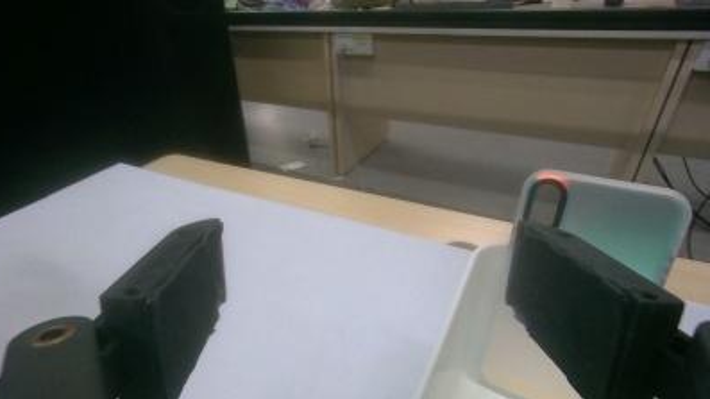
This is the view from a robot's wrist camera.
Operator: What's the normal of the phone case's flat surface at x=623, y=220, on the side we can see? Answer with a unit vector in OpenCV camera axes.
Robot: x=-0.45, y=0.29, z=-0.85
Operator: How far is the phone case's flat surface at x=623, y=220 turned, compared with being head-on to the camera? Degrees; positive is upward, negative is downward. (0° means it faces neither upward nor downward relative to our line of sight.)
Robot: -19
